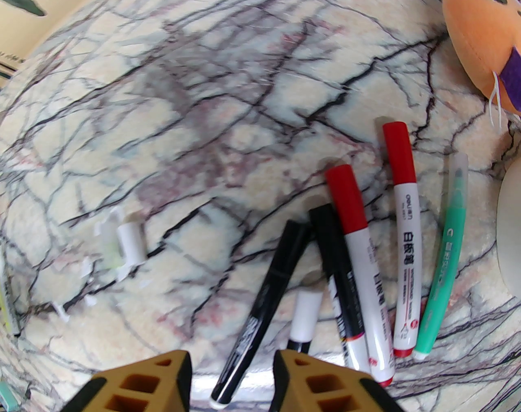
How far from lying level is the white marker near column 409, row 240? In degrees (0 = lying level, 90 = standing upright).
0 deg

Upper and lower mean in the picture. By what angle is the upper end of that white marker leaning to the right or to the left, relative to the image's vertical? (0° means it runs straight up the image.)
left by 2 deg

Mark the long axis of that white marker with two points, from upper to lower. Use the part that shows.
column 393, row 122 and column 402, row 357

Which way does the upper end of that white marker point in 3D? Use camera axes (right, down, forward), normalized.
(-0.05, -0.99, 0.12)

